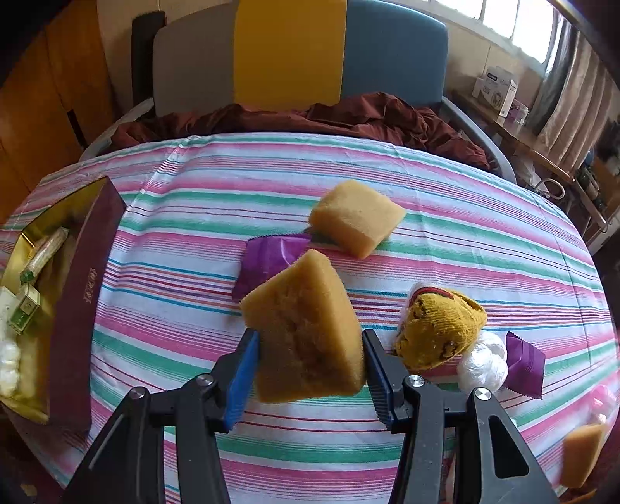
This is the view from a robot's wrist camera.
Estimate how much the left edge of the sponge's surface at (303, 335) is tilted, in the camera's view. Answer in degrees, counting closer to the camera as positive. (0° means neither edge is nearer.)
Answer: -27
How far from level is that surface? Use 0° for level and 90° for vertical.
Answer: 36°
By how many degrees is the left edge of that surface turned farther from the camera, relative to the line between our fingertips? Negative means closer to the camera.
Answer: 26
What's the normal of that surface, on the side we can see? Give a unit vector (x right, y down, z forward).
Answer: [-0.42, -0.19, -0.89]
